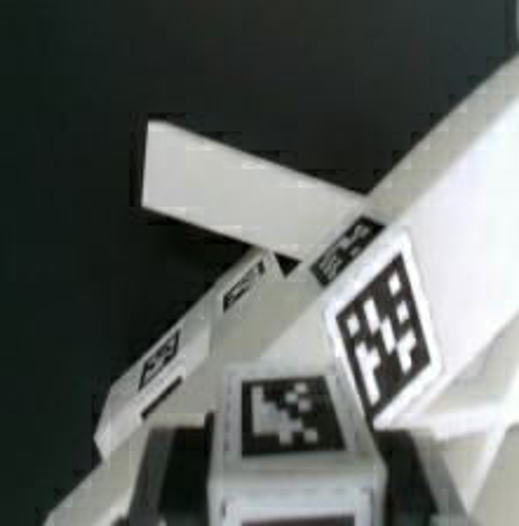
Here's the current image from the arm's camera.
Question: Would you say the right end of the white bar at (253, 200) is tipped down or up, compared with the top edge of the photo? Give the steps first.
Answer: Ends: right (359, 228); left (144, 171)
Result: down

